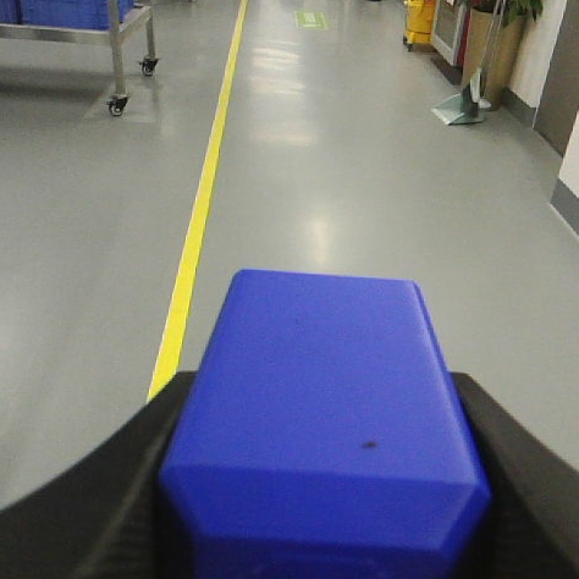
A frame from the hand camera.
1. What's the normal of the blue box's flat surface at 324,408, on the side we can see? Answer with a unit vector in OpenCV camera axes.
(0.03, -0.90, -0.44)
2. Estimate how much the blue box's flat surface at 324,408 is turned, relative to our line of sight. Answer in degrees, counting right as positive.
5
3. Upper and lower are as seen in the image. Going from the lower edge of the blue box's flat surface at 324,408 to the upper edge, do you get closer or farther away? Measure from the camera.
Farther away
